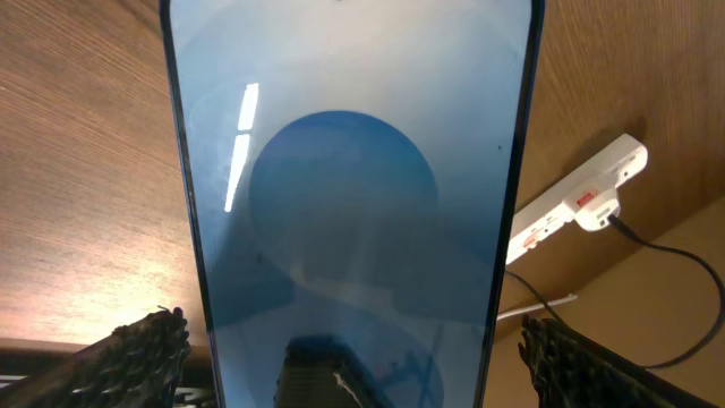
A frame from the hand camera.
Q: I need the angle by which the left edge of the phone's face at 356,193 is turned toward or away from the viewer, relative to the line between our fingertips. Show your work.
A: Normal (right, down, forward): [-0.09, 0.35, -0.93]
Line between the fingertips: [1.00, 0.01, 0.00]
Result: 5° away
